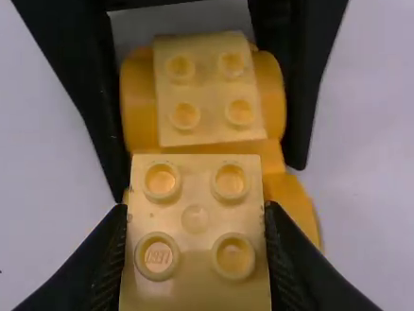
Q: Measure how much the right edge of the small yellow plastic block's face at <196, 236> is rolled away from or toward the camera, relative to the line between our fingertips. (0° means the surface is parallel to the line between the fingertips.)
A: 0°
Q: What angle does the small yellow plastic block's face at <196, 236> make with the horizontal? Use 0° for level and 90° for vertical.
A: 3°
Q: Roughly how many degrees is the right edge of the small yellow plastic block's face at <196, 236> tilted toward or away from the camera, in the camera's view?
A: 0°
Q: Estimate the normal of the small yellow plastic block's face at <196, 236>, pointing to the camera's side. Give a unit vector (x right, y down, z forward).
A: x=0.02, y=-0.29, z=-0.96
